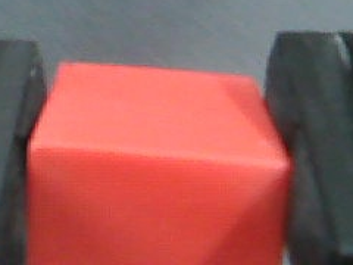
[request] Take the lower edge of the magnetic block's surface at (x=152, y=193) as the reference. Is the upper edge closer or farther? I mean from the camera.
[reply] Closer.
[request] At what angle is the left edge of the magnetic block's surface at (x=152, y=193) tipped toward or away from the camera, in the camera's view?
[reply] Away from the camera by 3°.
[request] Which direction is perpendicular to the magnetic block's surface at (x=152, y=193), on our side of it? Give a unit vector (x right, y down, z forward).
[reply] (-0.01, 0.59, -0.81)
